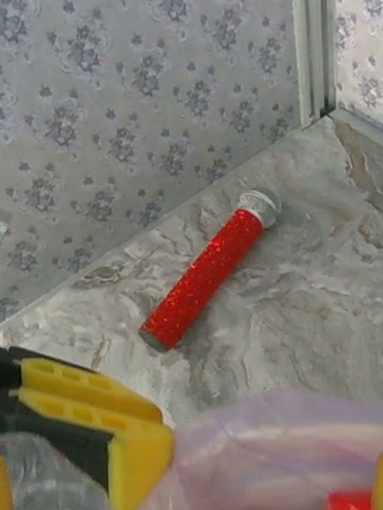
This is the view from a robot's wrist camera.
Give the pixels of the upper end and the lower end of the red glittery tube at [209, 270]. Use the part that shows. [268, 195] and [150, 345]
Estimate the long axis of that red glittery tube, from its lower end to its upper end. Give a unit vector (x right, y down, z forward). x=0.59, y=-0.73, z=0.34
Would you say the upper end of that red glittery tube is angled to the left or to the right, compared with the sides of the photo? right
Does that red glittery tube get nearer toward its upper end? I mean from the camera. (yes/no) no
